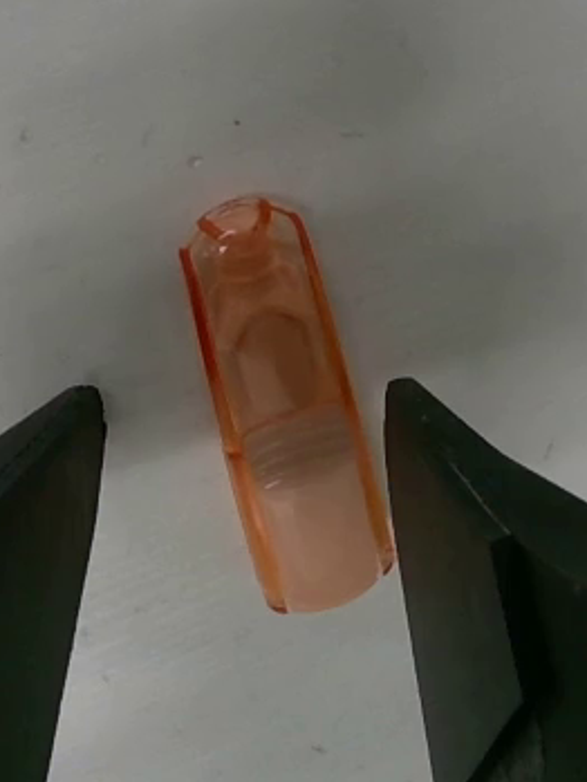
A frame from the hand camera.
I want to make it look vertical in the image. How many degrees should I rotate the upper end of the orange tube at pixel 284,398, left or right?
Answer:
Turn it 14° right.
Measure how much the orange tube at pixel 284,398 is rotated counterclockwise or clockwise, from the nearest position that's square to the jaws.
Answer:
12° counterclockwise.
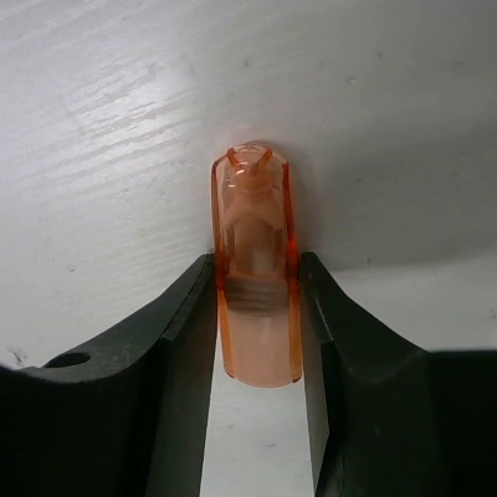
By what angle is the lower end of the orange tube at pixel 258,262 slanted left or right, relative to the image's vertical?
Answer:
4° right.
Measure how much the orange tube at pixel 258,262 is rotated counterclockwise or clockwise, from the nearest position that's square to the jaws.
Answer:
2° counterclockwise.
